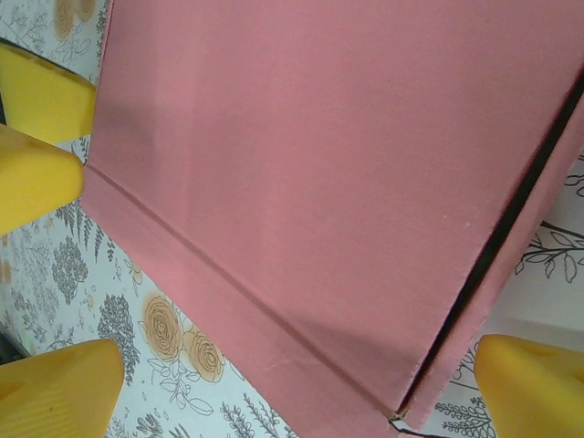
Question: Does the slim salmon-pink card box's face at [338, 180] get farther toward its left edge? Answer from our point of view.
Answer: Yes

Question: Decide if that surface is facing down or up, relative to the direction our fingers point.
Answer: Up

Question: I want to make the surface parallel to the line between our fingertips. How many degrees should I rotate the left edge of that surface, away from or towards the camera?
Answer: Turn it towards the camera by 36°

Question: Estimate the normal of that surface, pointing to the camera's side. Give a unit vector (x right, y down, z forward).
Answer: x=-0.59, y=0.01, z=-0.80

